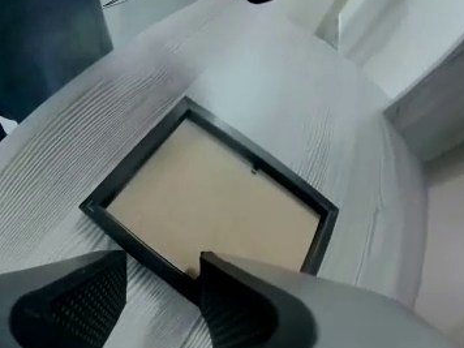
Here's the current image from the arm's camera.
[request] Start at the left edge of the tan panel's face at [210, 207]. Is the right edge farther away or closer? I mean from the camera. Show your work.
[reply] Normal (right, down, forward): x=0.35, y=-0.34, z=-0.87
Result: Farther away.
